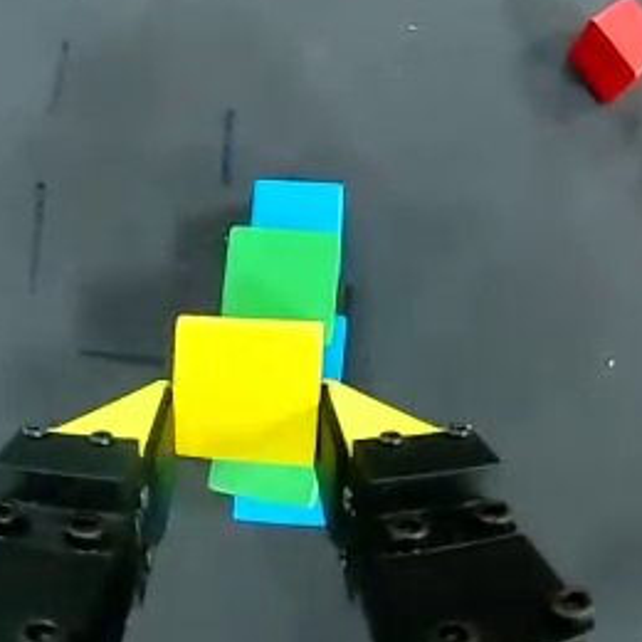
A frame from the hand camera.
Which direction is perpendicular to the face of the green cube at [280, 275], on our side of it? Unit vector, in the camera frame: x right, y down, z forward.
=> [-0.01, 0.00, -1.00]
